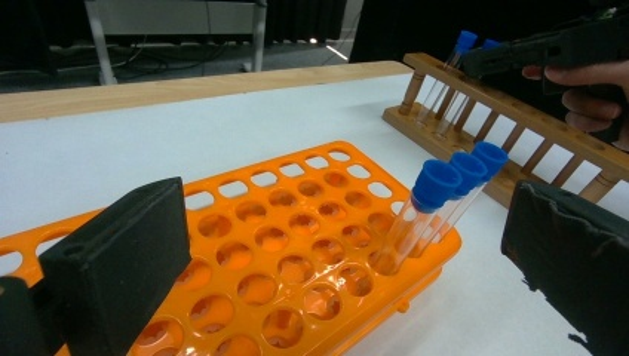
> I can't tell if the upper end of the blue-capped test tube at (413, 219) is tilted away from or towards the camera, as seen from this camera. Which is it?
towards
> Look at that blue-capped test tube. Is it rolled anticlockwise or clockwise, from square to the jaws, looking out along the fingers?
clockwise
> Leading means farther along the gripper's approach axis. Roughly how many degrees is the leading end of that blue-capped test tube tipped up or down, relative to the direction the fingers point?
62 degrees down
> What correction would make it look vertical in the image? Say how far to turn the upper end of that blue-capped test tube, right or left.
turn it 33 degrees left
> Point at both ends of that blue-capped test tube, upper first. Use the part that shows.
(449, 164) and (378, 273)
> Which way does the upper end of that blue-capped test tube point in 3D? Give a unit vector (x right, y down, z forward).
(0.17, -0.69, -0.71)
